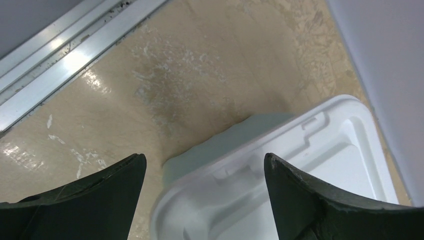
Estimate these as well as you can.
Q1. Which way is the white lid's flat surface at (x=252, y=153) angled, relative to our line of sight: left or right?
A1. right

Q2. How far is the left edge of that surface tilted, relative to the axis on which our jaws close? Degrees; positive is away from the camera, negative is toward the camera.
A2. -21

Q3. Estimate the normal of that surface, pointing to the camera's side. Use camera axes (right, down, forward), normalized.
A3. (0.36, 0.04, -0.93)

